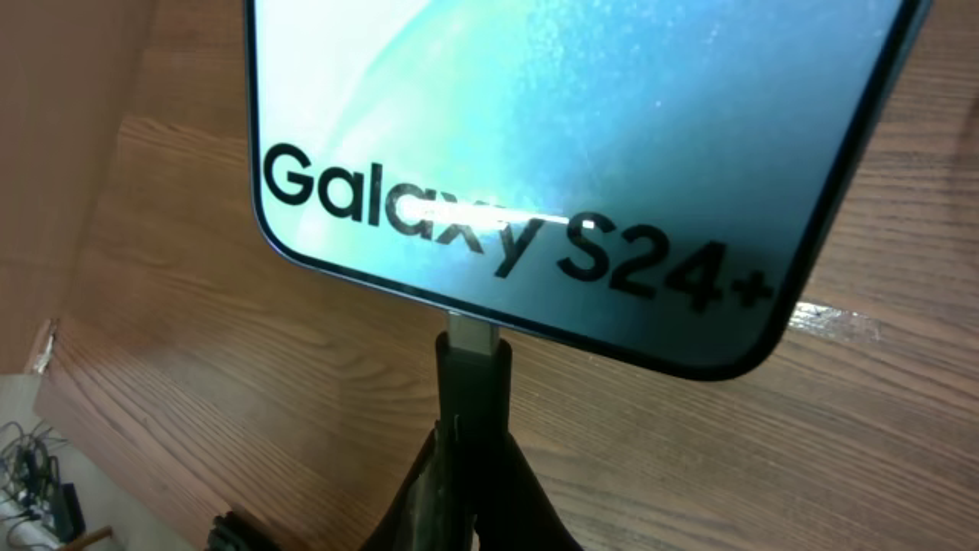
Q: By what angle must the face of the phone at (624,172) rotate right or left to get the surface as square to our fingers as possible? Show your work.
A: Normal (right, down, forward): x=-0.31, y=0.29, z=-0.91
Fingers: x=0.00, y=-0.42, z=0.91
Result: Turn it 18 degrees right
